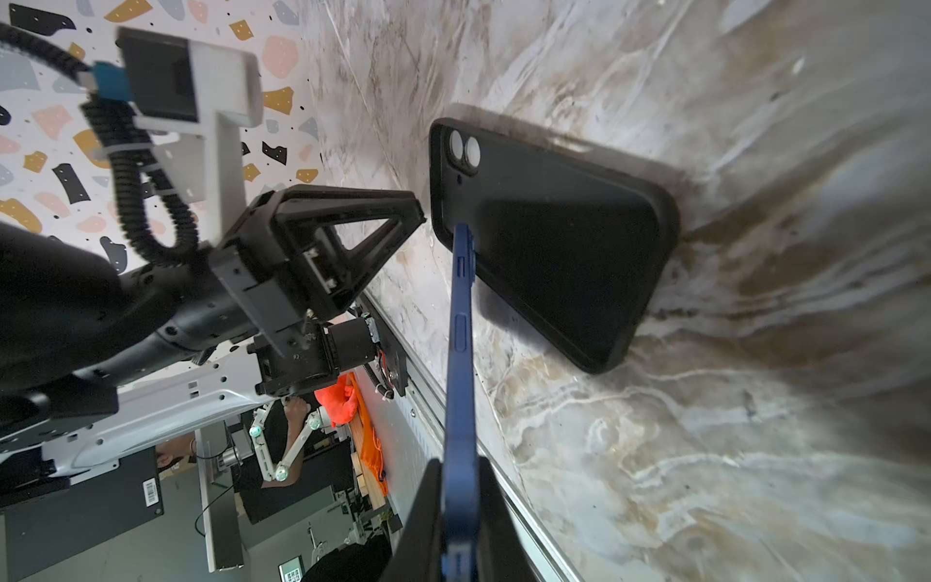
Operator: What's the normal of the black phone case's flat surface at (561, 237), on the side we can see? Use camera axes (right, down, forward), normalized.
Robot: x=-0.84, y=0.25, z=-0.47
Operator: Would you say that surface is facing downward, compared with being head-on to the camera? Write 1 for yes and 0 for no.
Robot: 1
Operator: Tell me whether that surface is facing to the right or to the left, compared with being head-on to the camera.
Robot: to the left
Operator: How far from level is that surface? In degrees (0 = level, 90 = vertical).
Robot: 1°
